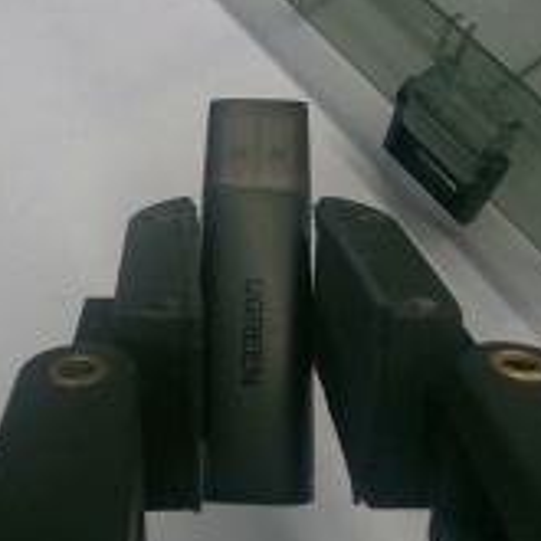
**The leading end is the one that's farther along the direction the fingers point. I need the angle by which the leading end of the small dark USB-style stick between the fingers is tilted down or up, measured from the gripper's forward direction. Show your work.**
Ends: upper (260, 99); lower (254, 503)
Axis, lower to upper (right, down, forward): (0.01, -0.96, 0.27)
Fingers: (-0.09, -0.30, 0.95)
Result: 57° up

